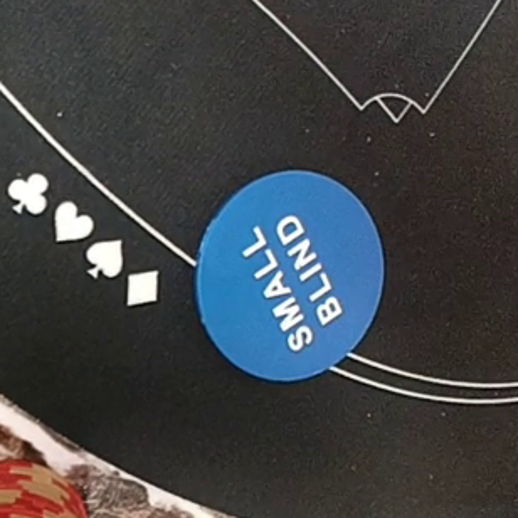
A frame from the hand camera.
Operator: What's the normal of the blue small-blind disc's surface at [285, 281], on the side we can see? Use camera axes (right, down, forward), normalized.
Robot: x=0.35, y=0.12, z=-0.93
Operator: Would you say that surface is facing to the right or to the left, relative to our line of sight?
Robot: right
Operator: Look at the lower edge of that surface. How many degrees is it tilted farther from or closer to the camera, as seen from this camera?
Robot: 10 degrees farther
